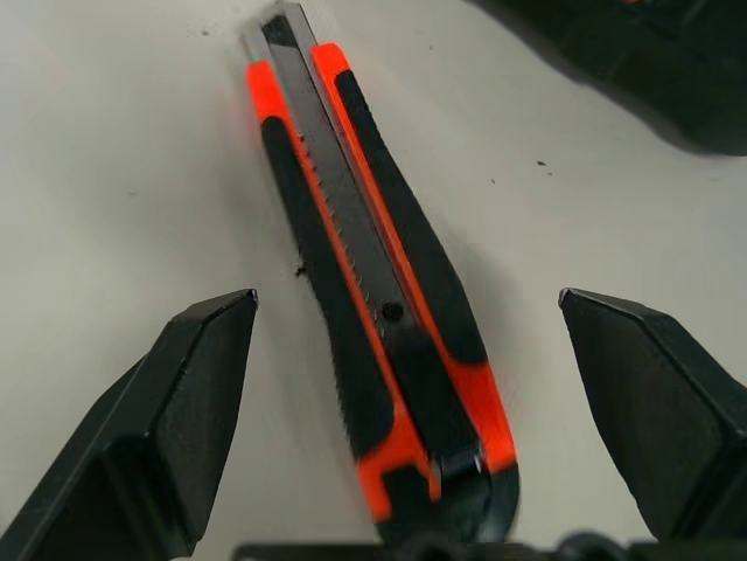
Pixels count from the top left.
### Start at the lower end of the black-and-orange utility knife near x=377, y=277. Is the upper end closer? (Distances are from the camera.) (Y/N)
N

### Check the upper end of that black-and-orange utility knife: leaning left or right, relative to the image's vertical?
Left

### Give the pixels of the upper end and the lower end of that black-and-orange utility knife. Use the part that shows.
x=271, y=5 and x=481, y=547

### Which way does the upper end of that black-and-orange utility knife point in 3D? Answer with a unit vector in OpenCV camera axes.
x=-0.34, y=-0.89, z=0.29

